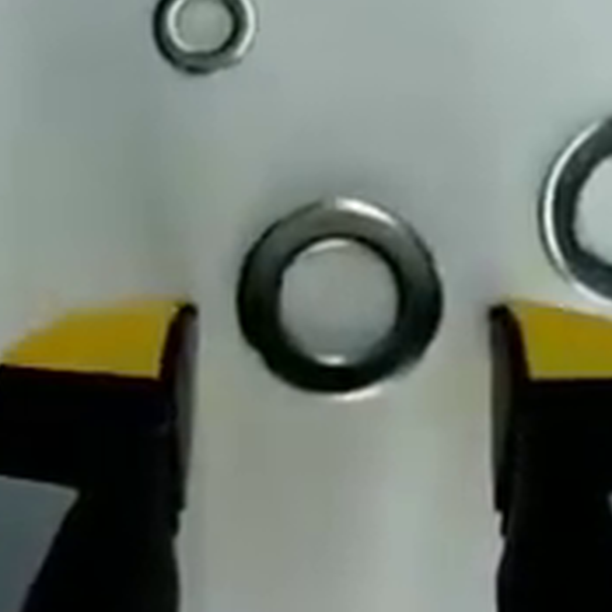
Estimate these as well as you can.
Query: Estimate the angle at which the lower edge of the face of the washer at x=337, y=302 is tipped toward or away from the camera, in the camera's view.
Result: 8 degrees away from the camera
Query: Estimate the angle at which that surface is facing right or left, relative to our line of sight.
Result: 0 degrees
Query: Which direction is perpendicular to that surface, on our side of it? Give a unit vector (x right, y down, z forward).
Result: [-0.04, 0.14, -0.99]
